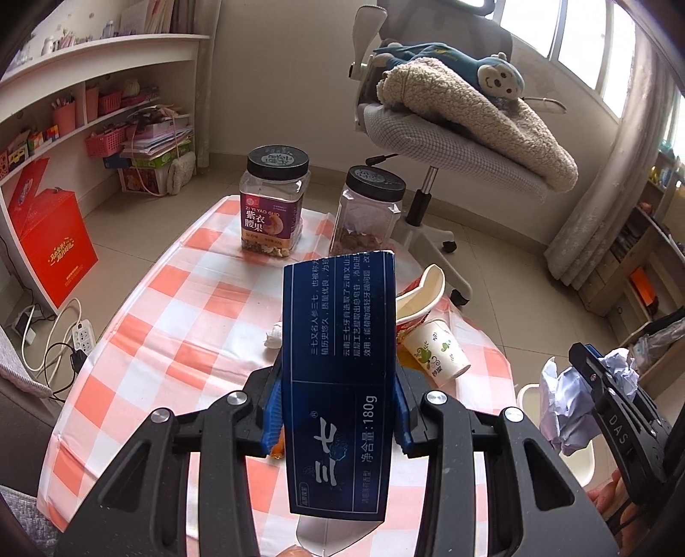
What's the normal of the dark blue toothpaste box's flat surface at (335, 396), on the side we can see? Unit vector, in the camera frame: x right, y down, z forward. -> x=-0.15, y=-0.21, z=-0.97
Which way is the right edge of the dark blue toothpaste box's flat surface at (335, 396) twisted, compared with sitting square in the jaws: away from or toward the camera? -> Toward.
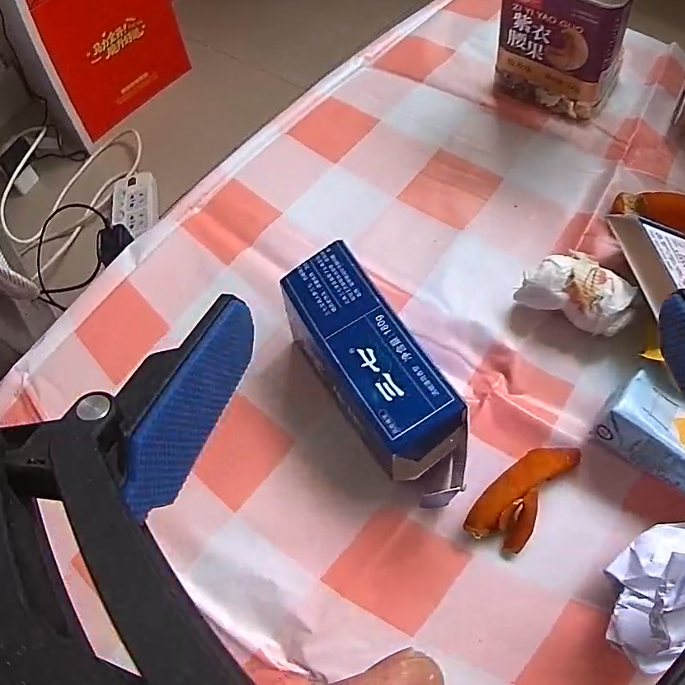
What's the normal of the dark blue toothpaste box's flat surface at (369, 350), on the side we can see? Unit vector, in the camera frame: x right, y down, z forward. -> x=-0.18, y=-0.37, z=-0.91
